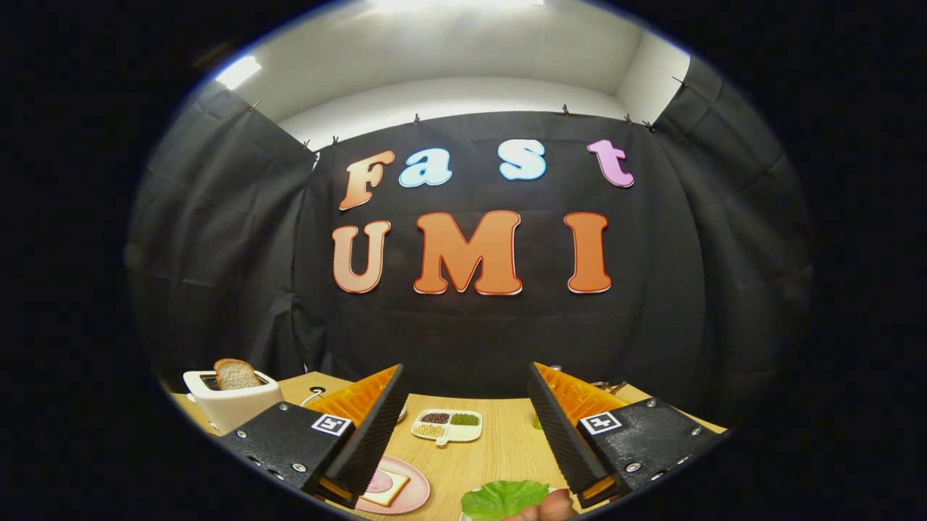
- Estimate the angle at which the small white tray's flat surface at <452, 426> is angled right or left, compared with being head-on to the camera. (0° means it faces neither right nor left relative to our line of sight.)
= 5° left
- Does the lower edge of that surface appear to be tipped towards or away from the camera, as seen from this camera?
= Towards
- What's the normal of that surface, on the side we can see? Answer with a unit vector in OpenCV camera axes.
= x=-0.03, y=-0.99, z=0.14
